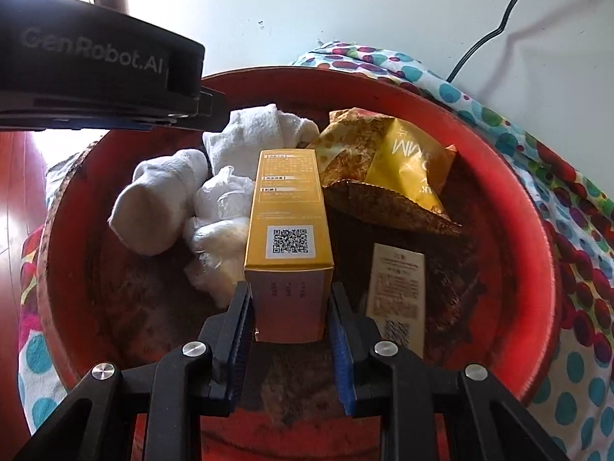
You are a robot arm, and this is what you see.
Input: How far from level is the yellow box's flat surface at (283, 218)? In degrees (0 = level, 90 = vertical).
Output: 10°
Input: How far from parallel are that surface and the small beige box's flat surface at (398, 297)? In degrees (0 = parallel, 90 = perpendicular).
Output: 9°
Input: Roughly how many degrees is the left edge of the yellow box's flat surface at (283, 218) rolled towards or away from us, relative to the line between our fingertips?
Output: 1° away from us
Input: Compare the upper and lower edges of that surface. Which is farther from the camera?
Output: the upper edge
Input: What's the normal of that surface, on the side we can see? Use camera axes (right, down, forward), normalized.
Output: [0.02, -0.72, -0.69]
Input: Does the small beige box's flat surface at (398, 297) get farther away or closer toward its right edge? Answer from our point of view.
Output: farther away
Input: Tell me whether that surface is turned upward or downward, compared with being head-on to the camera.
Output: upward
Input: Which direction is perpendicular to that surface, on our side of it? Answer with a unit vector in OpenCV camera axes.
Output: [0.11, -0.63, -0.77]
